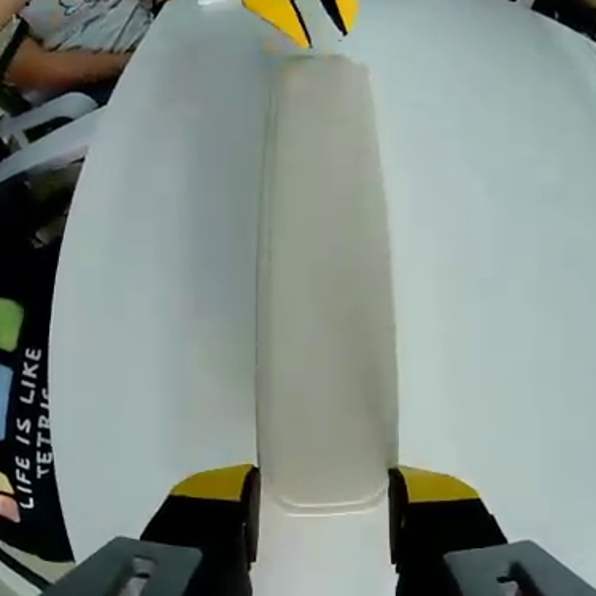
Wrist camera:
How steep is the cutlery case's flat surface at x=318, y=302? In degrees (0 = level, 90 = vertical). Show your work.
Normal (right, down, forward): (-0.04, -0.21, -0.98)
Up: (-0.03, -0.24, -0.97)
Result: 2°.
